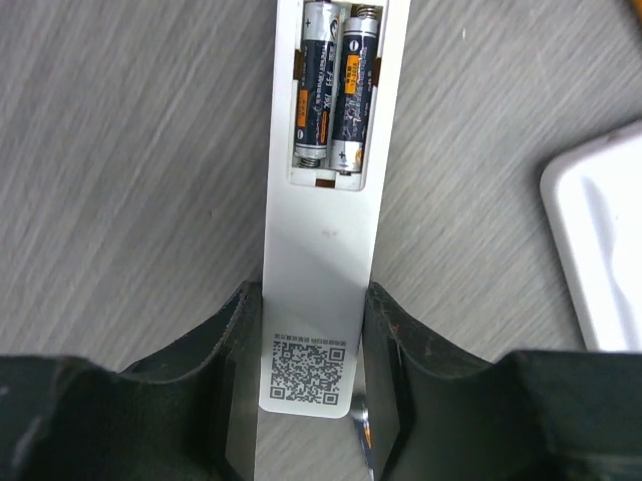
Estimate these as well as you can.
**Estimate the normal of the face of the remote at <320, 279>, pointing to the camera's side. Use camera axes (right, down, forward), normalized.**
[-0.01, 0.29, -0.96]

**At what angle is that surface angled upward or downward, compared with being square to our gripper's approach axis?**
33 degrees up

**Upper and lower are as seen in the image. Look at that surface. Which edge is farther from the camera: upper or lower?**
lower

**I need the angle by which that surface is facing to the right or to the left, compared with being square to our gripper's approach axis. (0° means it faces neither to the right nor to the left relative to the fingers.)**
1 degree left

